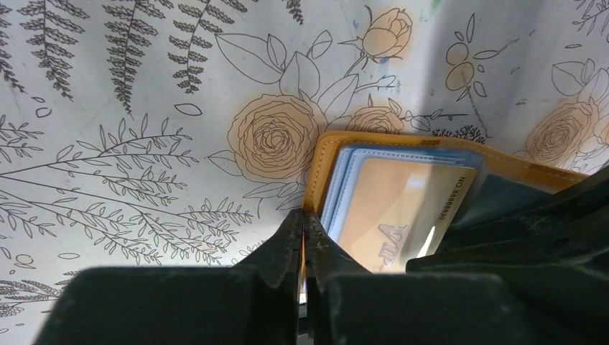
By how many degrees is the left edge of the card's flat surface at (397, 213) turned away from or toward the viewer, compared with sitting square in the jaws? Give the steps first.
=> Normal (right, down, forward): x=0.16, y=0.52, z=-0.84
Line between the fingertips: x=1.00, y=0.00, z=0.00
Result: toward by 9 degrees
